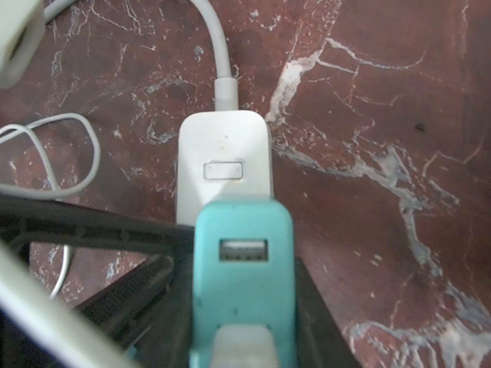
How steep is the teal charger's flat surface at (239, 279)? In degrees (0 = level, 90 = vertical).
15 degrees
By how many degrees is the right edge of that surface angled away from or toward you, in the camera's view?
1 degree toward me
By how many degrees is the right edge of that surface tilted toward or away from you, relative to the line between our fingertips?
1 degree toward me
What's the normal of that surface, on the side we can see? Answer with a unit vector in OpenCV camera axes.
x=0.00, y=-0.04, z=-1.00
